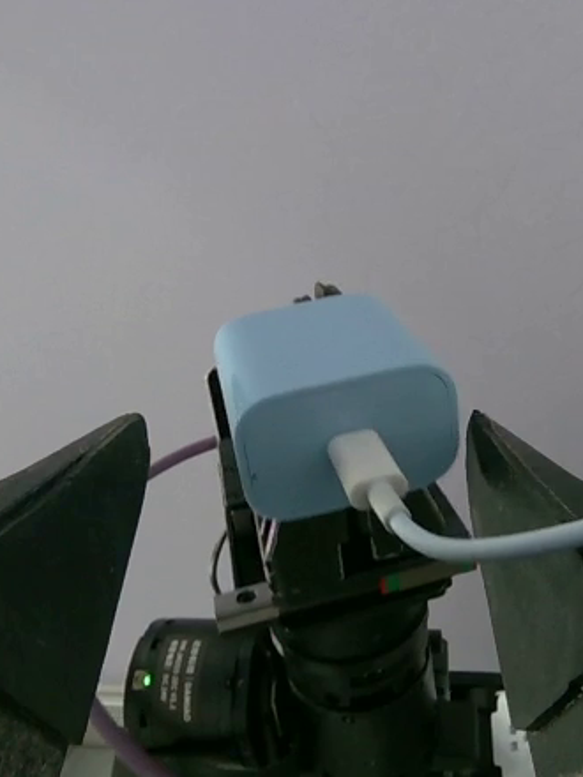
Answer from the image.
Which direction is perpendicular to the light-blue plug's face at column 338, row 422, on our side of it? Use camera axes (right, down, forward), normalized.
x=0.14, y=0.41, z=-0.90

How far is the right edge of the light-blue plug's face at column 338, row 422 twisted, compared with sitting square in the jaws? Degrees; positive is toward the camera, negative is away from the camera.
-11

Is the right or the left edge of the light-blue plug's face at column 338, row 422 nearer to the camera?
The left edge.

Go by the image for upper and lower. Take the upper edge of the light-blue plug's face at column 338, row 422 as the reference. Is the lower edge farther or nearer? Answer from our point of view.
Farther.

